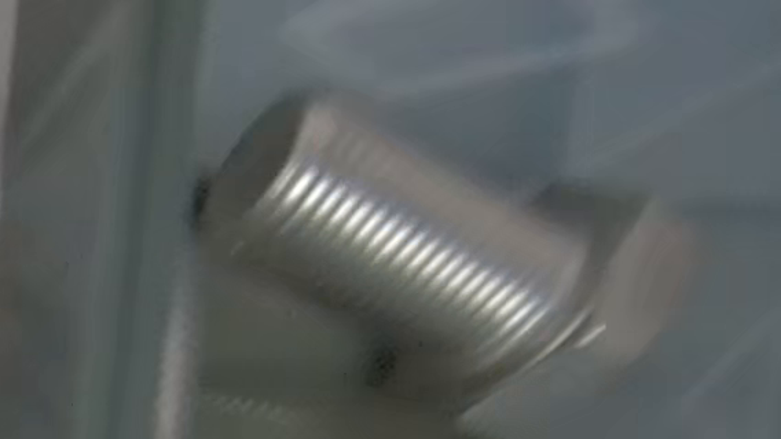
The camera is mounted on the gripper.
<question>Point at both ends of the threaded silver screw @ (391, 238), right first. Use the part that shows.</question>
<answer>(565, 336) and (233, 148)</answer>
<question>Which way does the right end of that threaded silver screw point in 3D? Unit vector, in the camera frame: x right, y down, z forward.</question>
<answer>[0.75, 0.54, 0.38]</answer>
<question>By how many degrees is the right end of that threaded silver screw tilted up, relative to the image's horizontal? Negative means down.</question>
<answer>-29</answer>
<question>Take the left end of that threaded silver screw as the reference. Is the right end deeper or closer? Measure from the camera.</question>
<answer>deeper</answer>
